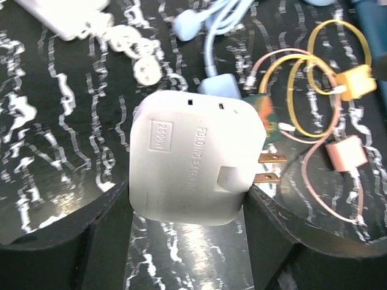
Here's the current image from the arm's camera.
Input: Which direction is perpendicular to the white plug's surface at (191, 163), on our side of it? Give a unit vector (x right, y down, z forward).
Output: (0.00, 0.57, -0.82)
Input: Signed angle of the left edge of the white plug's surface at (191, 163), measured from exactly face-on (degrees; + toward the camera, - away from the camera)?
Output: 0
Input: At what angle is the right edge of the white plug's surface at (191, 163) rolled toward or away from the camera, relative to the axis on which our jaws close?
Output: Away by 1°
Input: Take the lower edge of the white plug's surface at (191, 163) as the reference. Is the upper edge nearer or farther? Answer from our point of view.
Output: Nearer
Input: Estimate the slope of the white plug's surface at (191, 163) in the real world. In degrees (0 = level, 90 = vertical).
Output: 42°
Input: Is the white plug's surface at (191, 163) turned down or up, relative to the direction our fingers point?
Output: Up
